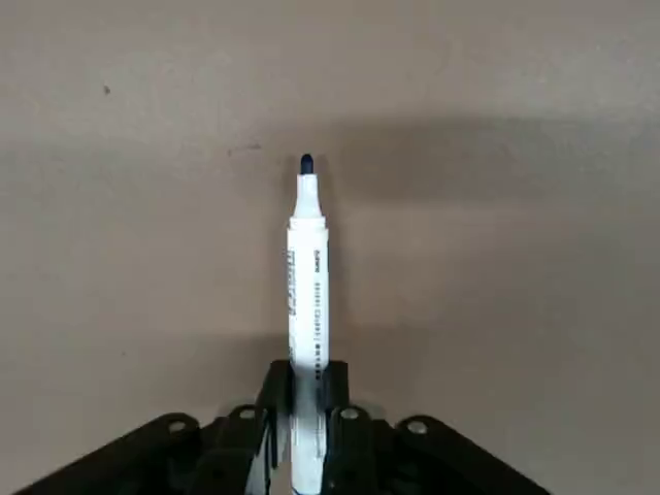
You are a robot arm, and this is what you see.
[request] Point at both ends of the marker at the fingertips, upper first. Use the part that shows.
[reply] (308, 155) and (307, 494)
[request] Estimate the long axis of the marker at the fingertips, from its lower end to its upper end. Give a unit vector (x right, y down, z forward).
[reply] [0.01, -0.99, -0.13]
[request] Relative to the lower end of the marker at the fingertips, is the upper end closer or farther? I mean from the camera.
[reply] closer
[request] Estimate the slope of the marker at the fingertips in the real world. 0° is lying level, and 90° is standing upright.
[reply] 7°
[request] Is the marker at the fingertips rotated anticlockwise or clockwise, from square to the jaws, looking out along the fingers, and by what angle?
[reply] 1° clockwise
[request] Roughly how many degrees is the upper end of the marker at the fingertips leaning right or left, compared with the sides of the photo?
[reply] 0°
